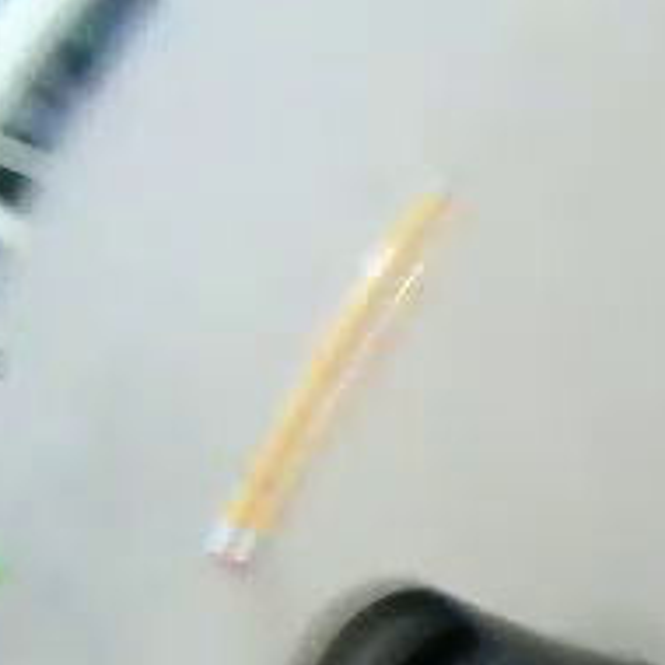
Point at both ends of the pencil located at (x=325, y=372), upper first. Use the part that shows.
(x=441, y=193) and (x=222, y=558)
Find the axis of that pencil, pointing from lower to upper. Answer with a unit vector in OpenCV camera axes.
(0.53, -0.84, -0.03)
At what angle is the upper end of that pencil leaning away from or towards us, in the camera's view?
4° towards us
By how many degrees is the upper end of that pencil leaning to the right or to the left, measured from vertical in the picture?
31° to the right
